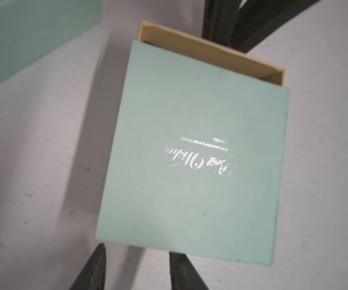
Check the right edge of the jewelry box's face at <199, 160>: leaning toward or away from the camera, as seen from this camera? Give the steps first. Normal (right, down, forward): [0.43, -0.09, -0.90]
Result: away
